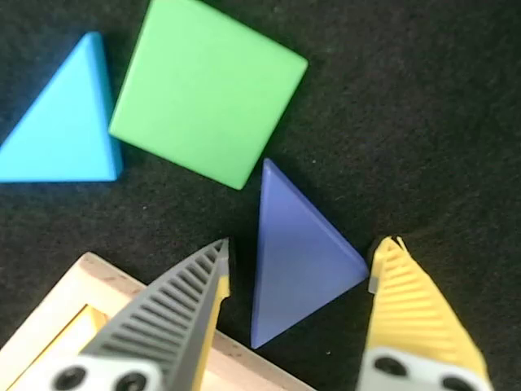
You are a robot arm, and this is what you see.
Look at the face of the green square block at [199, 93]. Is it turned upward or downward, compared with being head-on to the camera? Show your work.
Normal (right, down, forward): (0.01, 0.43, -0.90)
Result: downward
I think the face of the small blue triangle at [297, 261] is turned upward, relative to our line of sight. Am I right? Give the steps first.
Normal (right, down, forward): (0.03, 0.41, -0.91)
Result: nope
